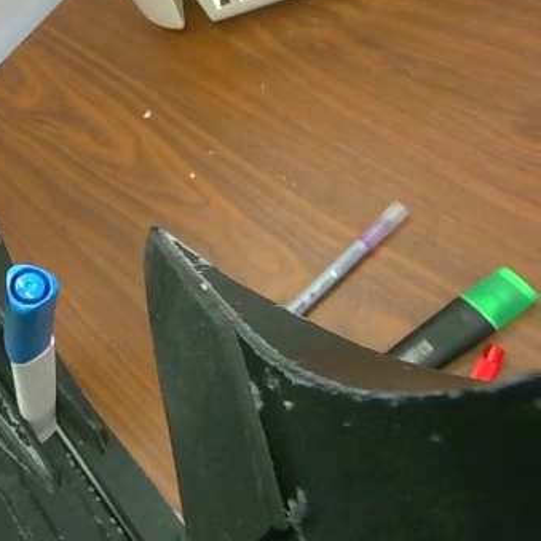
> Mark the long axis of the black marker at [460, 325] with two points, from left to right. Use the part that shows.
[400, 366] and [524, 282]
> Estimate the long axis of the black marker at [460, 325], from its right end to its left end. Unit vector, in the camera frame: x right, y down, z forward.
[-0.79, 0.61, -0.03]
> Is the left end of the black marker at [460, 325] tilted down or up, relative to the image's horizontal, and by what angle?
down by 34 degrees
